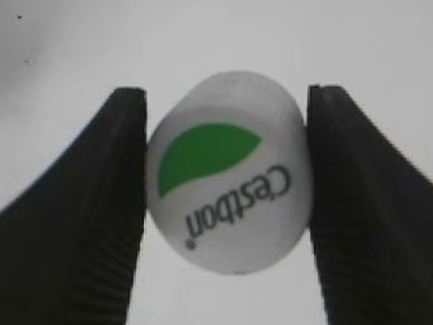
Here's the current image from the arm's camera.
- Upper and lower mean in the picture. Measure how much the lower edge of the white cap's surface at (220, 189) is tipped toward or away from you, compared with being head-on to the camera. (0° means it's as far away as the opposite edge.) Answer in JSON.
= {"direction": "away", "degrees": 20}
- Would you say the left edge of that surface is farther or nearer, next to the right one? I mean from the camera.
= Farther
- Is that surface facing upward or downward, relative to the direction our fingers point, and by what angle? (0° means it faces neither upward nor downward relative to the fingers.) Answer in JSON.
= {"direction": "up", "degrees": 21}
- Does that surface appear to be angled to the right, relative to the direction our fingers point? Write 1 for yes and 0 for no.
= 0
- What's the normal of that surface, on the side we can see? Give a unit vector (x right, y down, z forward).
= x=-0.21, y=0.29, z=-0.93
